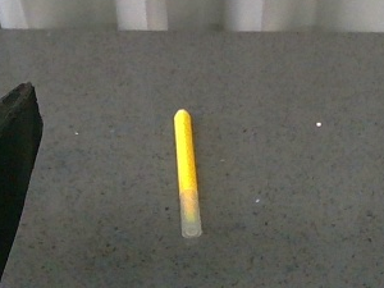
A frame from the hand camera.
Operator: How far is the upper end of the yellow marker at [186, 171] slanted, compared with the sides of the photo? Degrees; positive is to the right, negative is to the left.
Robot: -5
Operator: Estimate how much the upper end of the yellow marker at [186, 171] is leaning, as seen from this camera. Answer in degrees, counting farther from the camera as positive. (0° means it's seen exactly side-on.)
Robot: 39
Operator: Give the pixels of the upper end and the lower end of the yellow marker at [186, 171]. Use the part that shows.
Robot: [181, 109] and [192, 237]
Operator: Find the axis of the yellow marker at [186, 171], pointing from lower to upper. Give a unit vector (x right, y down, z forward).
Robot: [-0.08, -0.75, 0.65]
